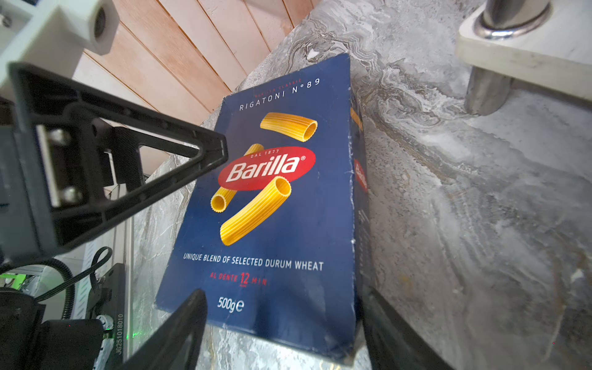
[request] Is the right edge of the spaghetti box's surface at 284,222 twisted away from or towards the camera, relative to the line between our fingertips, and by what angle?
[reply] 29 degrees towards the camera
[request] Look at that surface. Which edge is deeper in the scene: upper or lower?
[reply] The upper edge
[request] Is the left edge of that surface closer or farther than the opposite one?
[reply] Farther
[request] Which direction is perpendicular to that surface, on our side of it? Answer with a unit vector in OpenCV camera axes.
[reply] (-0.43, -0.46, -0.78)
